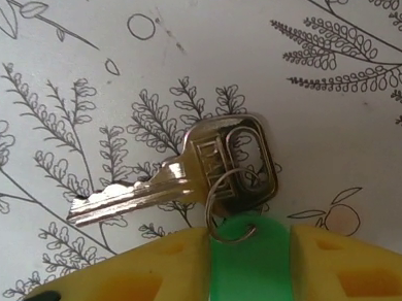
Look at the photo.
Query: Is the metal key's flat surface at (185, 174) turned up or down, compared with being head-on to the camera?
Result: Down
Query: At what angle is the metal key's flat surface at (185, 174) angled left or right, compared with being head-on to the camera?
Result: 7 degrees left
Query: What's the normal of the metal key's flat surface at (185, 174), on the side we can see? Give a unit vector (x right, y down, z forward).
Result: (-0.08, 0.34, -0.94)
